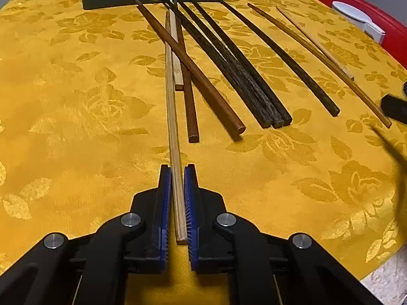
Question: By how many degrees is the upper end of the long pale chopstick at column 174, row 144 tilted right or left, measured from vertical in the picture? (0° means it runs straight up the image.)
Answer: Left by 4°.

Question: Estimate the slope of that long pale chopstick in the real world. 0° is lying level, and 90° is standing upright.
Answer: 1°.

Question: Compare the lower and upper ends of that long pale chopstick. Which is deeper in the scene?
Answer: Upper.

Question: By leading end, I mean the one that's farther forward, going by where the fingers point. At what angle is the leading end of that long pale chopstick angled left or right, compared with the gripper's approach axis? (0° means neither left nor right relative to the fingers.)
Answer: Left by 3°.

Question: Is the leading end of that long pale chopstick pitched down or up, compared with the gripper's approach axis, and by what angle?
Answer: Up by 29°.

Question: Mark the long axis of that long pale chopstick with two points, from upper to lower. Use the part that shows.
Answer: column 167, row 43 and column 181, row 244

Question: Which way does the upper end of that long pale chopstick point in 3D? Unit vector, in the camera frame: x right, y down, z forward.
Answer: [-0.14, -0.80, 0.59]

